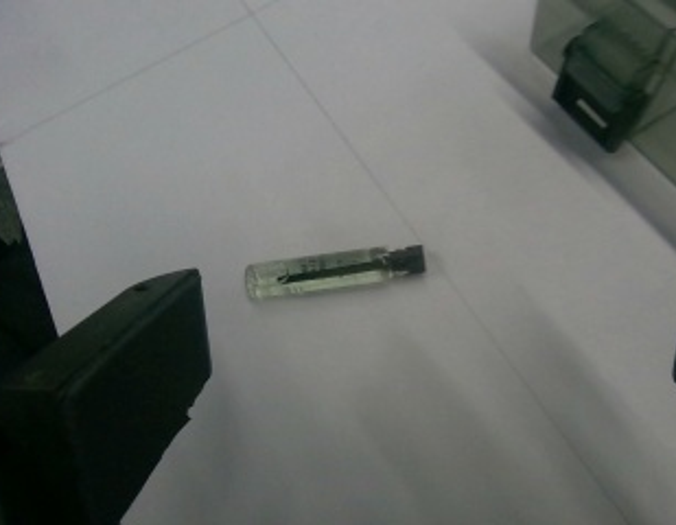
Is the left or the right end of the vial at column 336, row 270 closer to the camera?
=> the right end
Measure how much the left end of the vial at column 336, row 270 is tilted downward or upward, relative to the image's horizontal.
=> downward by 8°
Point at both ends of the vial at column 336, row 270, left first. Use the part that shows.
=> column 245, row 283 and column 423, row 258
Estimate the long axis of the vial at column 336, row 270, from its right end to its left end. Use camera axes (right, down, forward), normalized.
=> x=-0.97, y=0.14, z=0.18
